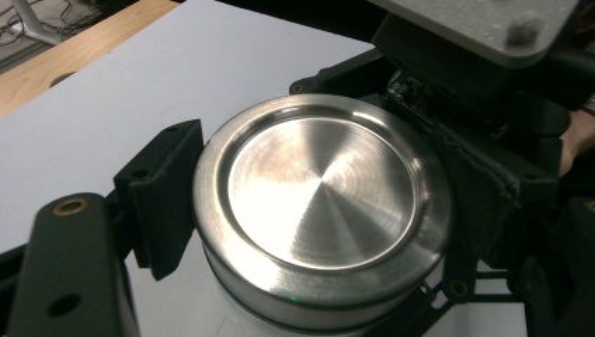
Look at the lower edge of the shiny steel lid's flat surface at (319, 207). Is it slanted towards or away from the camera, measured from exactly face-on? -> Towards the camera
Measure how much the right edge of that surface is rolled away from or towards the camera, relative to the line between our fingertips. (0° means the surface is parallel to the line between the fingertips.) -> Away from the camera by 2 deg
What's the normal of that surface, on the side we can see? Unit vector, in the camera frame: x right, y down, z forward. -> x=0.04, y=-0.58, z=-0.82
